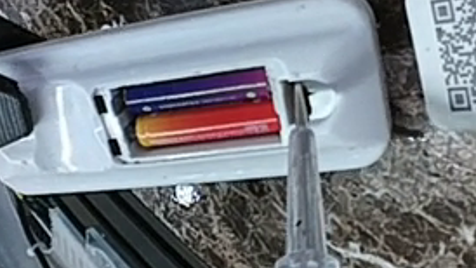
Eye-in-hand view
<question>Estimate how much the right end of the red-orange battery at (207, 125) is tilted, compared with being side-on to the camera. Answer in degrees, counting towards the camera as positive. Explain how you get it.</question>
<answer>Ends: right (278, 115); left (136, 134)
Axis, left to right (right, down, forward): [0.94, -0.12, -0.31]
Result: 21</answer>
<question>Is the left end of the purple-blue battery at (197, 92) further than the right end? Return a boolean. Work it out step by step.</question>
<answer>Ends: left (125, 101); right (269, 82)
Axis, right to left (right, down, forward): [-0.94, 0.10, 0.33]
Result: True</answer>
